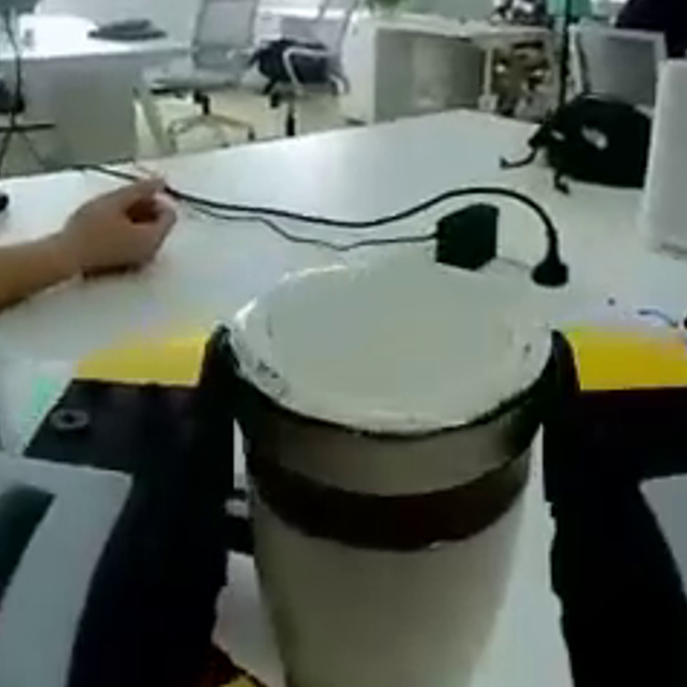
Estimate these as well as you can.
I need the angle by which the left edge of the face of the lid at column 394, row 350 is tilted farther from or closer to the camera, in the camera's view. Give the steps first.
Normal (right, down, forward): x=0.00, y=-0.76, z=-0.65
Result: 3 deg closer to the camera
